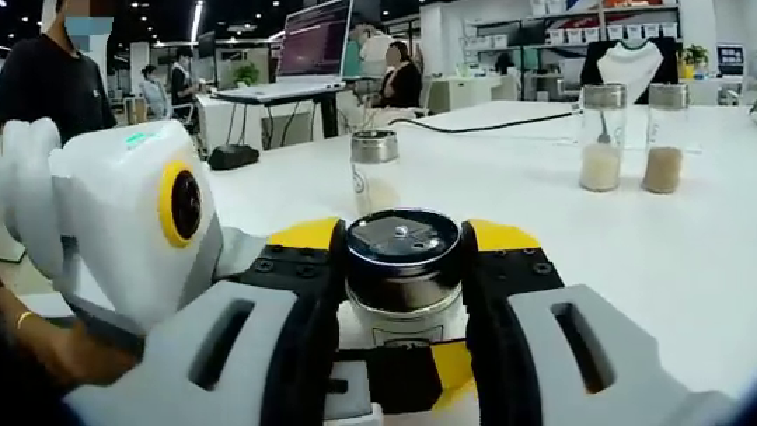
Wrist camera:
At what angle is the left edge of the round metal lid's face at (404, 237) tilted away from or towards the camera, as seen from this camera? away by 5 degrees
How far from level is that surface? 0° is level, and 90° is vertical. 5 degrees
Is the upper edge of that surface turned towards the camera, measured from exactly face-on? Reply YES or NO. NO
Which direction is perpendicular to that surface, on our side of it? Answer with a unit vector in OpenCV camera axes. x=-0.09, y=-0.84, z=-0.53
